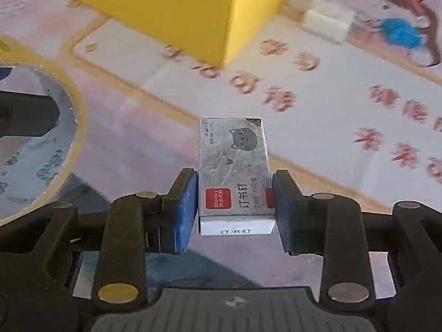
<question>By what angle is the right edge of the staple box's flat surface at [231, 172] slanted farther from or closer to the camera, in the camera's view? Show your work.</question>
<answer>Normal (right, down, forward): (0.01, -0.64, -0.77)
Result: 2 degrees farther</answer>
